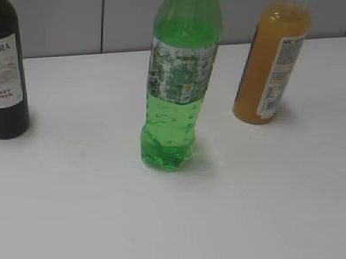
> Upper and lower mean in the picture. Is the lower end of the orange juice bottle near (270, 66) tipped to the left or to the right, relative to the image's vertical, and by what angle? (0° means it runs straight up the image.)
19 degrees to the left
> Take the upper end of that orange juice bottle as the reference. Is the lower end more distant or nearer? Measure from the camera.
more distant
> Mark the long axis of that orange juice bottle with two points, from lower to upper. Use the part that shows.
(250, 124) and (292, 3)
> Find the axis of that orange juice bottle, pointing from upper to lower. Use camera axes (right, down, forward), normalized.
[-0.12, 0.77, 0.63]
